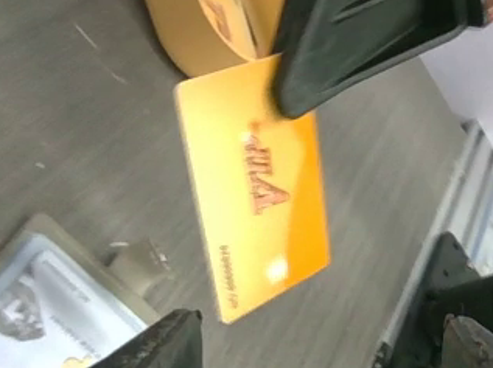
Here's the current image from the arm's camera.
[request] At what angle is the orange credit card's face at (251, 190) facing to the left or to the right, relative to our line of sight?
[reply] Right by 40 degrees.
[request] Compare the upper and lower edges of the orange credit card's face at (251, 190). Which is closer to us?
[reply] Upper.
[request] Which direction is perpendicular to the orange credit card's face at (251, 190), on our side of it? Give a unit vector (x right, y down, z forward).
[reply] x=0.63, y=0.17, z=-0.76
